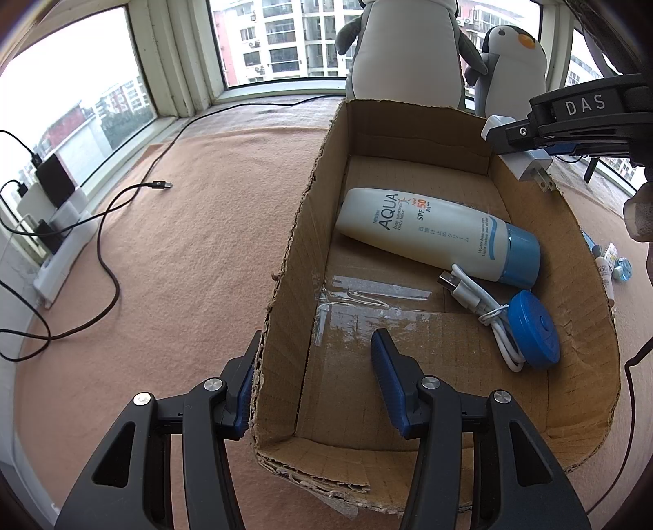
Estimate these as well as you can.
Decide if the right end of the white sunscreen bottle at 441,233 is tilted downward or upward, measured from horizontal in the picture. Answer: down
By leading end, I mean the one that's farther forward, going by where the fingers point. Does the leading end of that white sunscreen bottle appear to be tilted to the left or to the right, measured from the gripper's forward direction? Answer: left
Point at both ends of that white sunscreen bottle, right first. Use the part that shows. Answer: 539,267 and 339,207
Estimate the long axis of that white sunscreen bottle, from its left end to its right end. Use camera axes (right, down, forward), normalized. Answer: (0.91, 0.27, -0.31)
